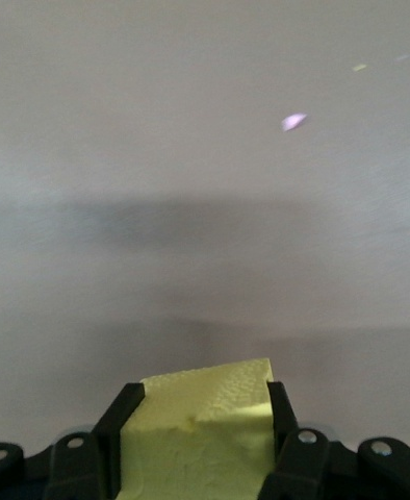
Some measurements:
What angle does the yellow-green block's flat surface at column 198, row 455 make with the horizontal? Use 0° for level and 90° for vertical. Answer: 11 degrees.
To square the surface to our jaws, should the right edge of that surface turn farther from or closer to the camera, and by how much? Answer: 0 degrees.
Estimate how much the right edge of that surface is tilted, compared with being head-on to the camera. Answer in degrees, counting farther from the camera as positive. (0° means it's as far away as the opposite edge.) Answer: -4
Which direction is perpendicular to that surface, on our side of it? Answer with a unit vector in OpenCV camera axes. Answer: (-0.06, 0.00, -1.00)
